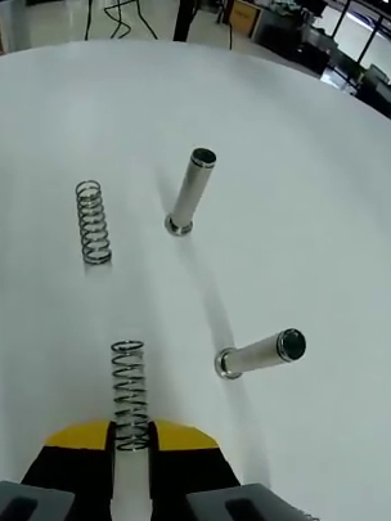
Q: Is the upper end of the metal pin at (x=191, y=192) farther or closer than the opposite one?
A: closer
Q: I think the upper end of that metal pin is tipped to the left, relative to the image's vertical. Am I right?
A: no
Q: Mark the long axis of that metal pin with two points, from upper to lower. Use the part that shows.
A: (x=206, y=149) and (x=174, y=235)
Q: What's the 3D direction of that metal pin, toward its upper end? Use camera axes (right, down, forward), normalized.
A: [0.28, -0.45, -0.85]
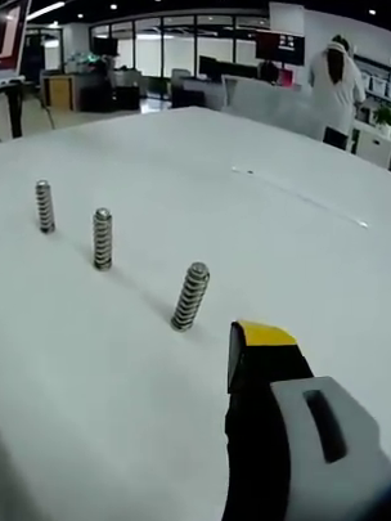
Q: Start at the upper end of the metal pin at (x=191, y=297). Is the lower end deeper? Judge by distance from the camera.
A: yes
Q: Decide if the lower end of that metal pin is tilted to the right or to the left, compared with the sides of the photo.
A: to the left
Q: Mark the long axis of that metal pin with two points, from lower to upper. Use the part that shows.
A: (x=178, y=330) and (x=202, y=263)
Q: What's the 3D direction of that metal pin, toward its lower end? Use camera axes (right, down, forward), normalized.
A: [-0.22, 0.77, 0.60]
